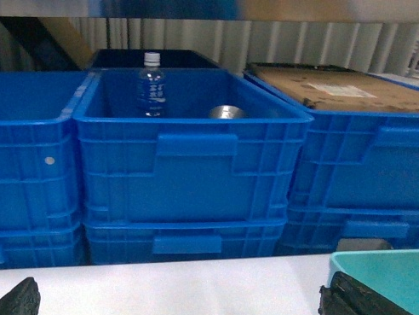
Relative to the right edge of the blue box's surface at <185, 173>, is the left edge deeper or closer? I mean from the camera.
Closer
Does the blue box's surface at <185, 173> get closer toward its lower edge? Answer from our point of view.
No
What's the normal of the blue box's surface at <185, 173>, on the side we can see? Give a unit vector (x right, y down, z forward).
[0.21, 0.40, -0.89]
